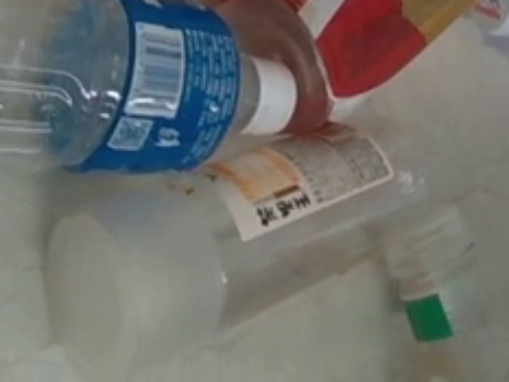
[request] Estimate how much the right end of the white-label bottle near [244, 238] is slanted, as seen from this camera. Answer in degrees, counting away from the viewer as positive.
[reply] 37
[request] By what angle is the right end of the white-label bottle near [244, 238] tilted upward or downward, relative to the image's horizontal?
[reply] 25 degrees upward
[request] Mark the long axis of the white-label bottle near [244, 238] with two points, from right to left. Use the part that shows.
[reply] [413, 157] and [53, 328]
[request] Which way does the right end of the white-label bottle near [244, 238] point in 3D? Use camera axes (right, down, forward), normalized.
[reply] [0.75, -0.29, 0.60]
